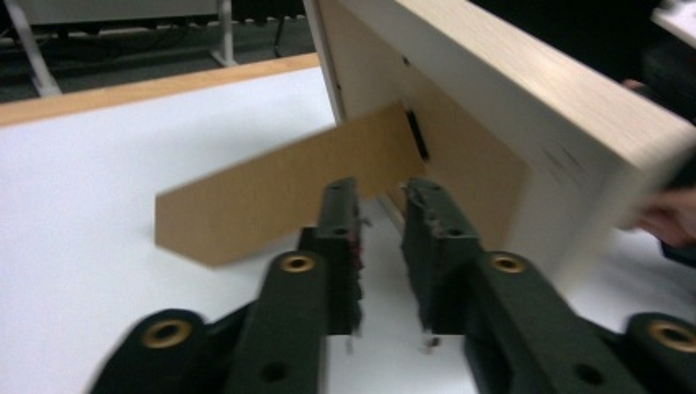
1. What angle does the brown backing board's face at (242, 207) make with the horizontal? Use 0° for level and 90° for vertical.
68°
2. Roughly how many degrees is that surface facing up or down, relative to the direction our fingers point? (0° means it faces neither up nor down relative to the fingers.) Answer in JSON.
{"direction": "down", "degrees": 1}
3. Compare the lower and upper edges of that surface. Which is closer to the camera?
upper
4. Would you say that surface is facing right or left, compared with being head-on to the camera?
left
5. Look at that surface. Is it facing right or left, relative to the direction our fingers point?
left
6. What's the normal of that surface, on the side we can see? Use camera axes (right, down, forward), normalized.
x=-0.20, y=0.31, z=-0.93
